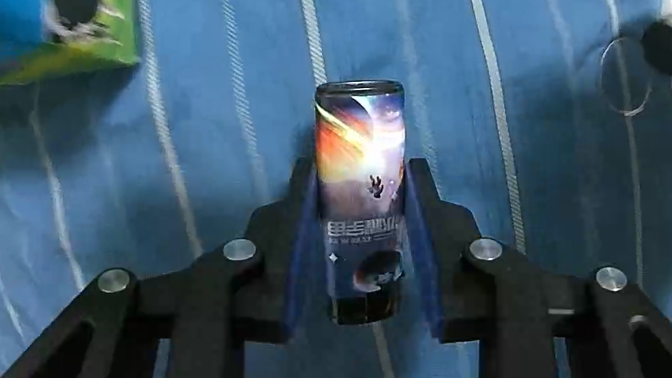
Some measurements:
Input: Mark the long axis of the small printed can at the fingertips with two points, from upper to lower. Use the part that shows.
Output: 357,80 and 366,324
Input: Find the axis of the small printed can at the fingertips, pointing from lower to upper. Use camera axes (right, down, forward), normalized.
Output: x=-0.05, y=-0.96, z=-0.29
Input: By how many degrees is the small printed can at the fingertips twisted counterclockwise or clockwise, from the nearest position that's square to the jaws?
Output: counterclockwise by 3°
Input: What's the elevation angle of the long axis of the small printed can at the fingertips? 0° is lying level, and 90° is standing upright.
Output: 4°
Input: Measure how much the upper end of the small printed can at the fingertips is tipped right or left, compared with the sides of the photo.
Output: left by 2°
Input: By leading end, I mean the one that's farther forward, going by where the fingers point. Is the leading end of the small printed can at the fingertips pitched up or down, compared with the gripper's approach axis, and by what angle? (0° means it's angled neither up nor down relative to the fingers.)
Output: up by 74°
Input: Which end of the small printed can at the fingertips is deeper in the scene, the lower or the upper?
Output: the lower end
